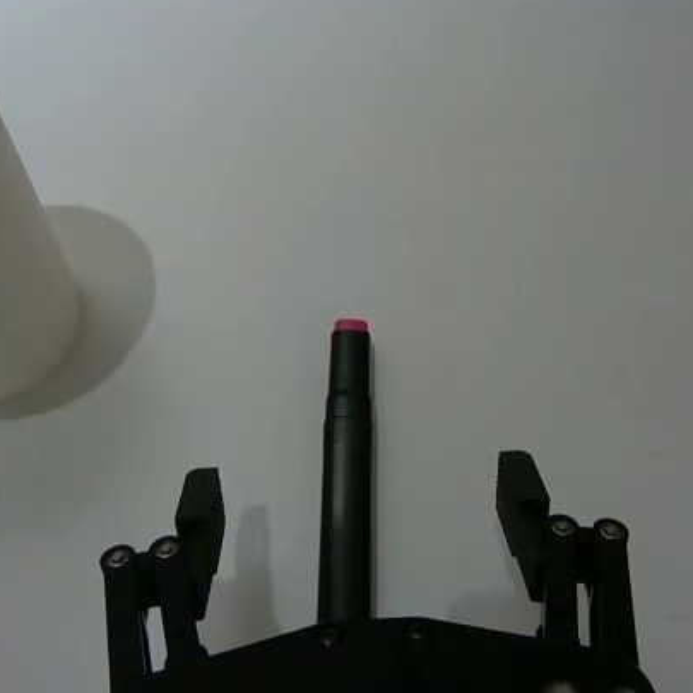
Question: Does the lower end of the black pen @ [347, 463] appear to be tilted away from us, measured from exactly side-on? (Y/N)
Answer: N

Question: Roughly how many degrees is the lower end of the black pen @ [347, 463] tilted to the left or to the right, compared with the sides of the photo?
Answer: 1° left

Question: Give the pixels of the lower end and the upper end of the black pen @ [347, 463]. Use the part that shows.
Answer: [344, 622] and [350, 320]

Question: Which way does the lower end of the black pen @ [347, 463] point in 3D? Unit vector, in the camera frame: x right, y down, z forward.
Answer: x=-0.02, y=0.89, z=-0.45

